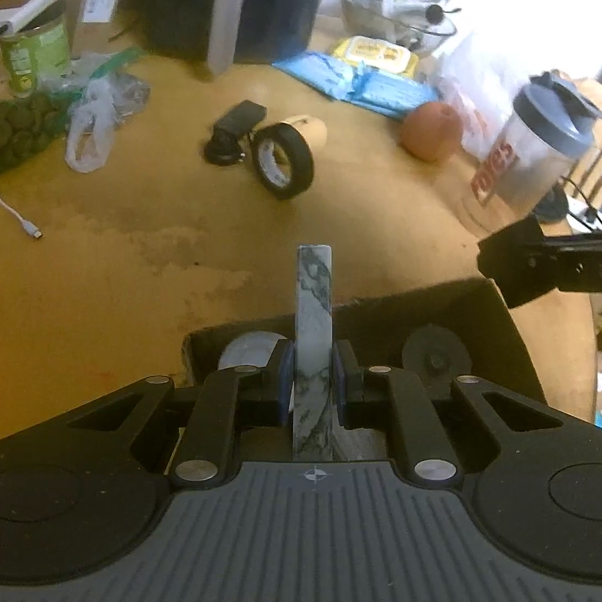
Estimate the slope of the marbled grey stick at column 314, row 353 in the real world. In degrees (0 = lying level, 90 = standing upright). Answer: 21 degrees
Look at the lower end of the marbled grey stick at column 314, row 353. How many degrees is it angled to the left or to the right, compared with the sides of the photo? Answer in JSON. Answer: {"direction": "left", "degrees": 1}
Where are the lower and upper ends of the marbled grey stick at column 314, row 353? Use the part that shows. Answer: column 312, row 461 and column 316, row 245
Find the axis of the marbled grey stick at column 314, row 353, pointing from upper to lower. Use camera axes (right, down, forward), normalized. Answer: [-0.02, 0.99, -0.12]
